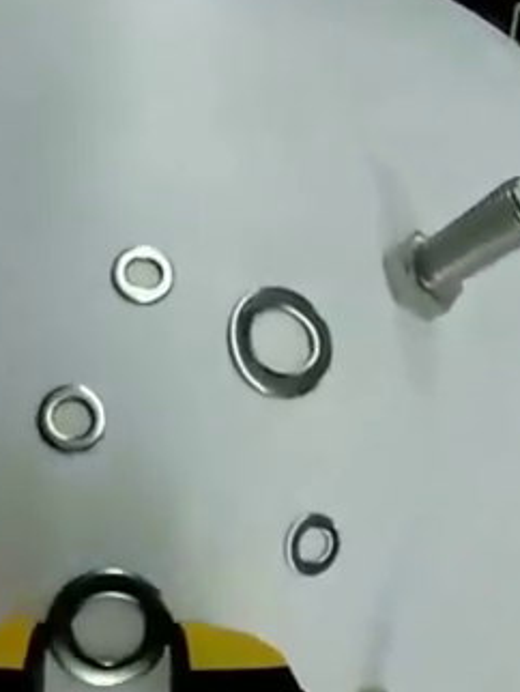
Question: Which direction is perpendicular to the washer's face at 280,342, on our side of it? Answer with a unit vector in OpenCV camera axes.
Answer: [0.36, -0.27, -0.89]

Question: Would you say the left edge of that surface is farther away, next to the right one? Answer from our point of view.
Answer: no

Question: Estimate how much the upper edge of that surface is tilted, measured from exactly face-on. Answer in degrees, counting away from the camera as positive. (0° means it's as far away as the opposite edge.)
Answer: 18

